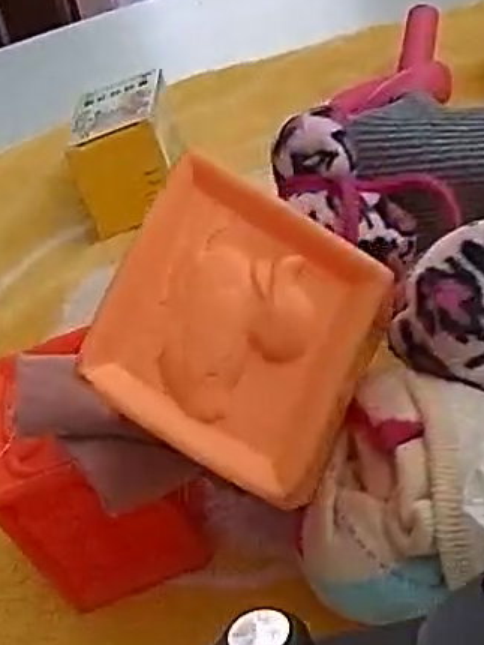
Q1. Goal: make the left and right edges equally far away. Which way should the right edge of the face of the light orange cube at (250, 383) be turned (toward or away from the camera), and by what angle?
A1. turn it 8° away from the camera

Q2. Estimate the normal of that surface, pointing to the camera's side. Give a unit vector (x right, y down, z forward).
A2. x=-0.14, y=-0.13, z=-0.98

